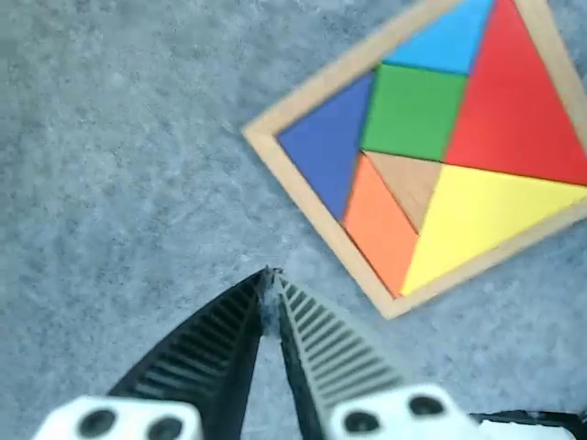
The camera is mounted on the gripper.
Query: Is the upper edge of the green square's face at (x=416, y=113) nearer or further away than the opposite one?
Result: Nearer
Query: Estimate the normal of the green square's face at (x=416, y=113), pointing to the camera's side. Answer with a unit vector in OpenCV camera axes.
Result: (-0.06, 0.40, -0.92)
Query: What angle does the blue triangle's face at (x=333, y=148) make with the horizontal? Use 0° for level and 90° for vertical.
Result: 3°
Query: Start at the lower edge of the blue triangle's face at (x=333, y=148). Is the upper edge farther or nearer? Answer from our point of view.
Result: Nearer
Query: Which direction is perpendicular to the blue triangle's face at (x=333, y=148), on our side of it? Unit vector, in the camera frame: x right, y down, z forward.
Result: (-0.10, 0.40, -0.91)
